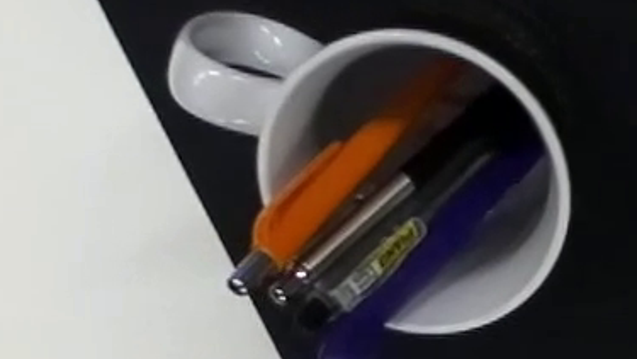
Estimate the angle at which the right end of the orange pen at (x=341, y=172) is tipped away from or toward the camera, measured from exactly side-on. Away by 36 degrees.
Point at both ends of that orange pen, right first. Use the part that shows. (x=454, y=58) and (x=227, y=286)
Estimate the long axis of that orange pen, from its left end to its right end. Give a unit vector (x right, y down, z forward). (0.58, -0.59, 0.56)
